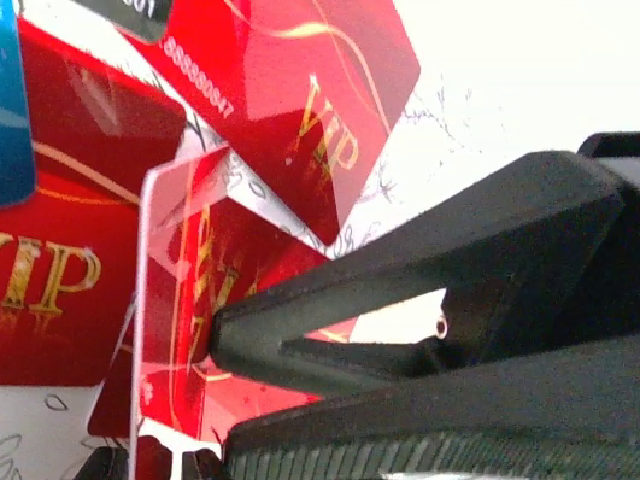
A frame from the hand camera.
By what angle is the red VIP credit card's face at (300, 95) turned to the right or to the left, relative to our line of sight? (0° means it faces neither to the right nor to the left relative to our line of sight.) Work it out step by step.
Normal (right, down, forward): [0.82, 0.25, -0.52]
Result: 53° to the right
